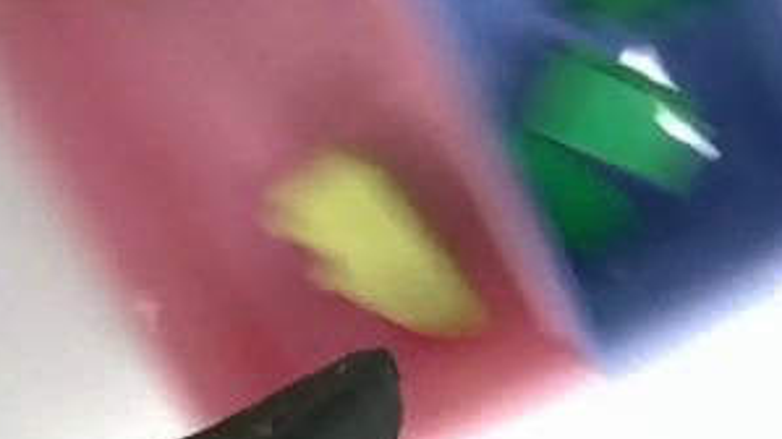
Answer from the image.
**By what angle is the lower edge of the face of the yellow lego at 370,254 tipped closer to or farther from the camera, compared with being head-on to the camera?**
11 deg farther from the camera

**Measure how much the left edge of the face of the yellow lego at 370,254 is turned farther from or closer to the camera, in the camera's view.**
2 deg farther from the camera

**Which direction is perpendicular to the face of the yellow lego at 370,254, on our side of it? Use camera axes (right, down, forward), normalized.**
(-0.01, 0.15, -0.99)

